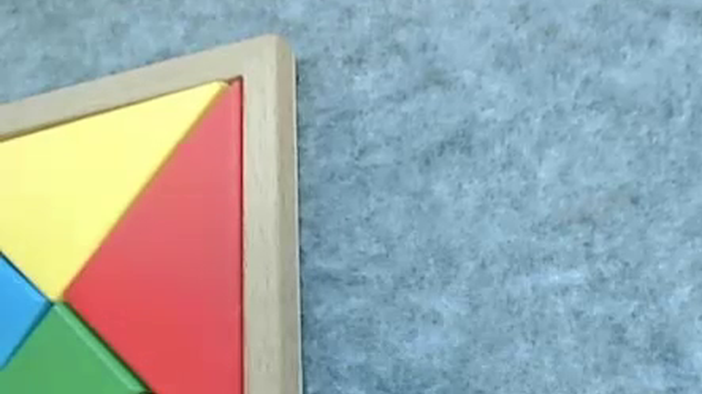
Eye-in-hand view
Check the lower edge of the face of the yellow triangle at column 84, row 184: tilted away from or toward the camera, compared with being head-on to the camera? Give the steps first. Normal (right, down, forward): [-0.45, -0.37, -0.81]
Result: Toward
